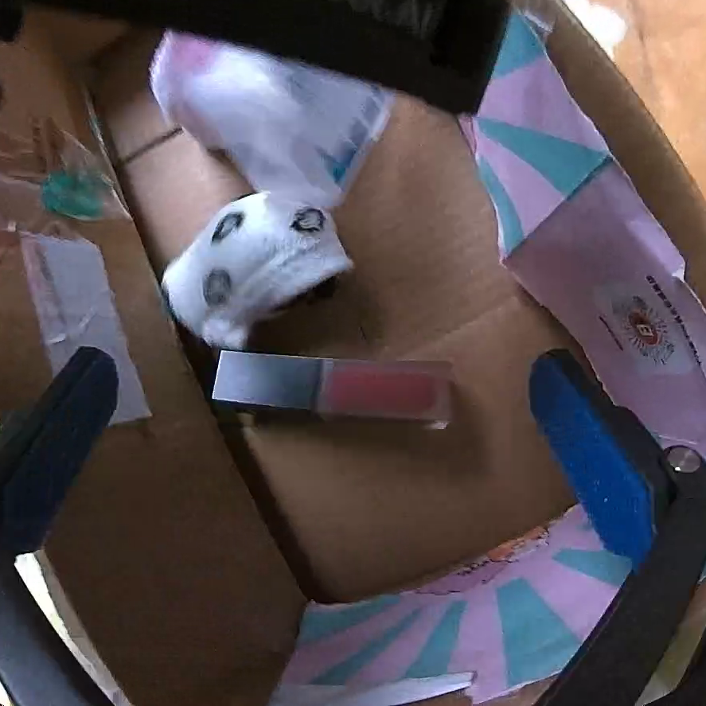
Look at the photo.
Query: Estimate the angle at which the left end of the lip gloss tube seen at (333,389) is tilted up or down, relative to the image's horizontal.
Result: 4° up
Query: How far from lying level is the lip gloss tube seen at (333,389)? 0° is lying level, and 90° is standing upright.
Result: 2°
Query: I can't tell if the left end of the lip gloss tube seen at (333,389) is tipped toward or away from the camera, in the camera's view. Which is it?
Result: Away from the camera
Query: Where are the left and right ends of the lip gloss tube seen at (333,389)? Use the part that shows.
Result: (214,377) and (452,394)
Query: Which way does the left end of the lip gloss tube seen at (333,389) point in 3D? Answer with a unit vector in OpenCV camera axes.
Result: (-0.99, -0.05, 0.13)
